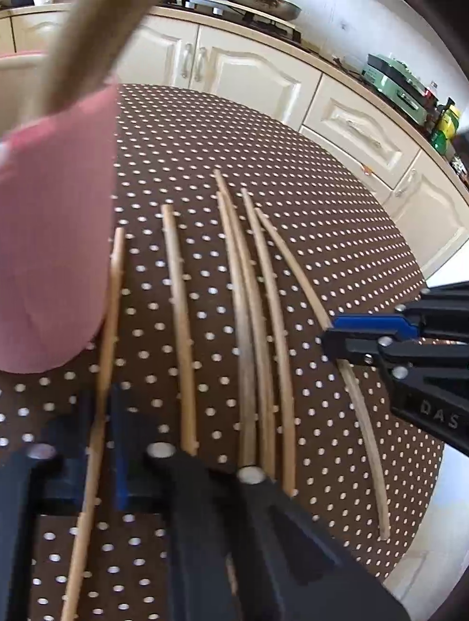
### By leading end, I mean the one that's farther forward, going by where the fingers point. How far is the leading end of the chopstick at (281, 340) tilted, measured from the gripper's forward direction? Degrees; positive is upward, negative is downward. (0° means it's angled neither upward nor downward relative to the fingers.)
50

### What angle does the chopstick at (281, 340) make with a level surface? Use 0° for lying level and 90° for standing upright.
0°

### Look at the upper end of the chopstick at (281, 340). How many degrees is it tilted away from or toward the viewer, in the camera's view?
26° away from the viewer

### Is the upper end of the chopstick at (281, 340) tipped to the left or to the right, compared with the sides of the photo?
to the left

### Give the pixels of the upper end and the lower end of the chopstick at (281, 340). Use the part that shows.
(242, 188) and (286, 496)

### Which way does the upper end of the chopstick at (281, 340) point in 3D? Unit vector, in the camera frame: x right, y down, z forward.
(-0.12, -0.89, 0.45)

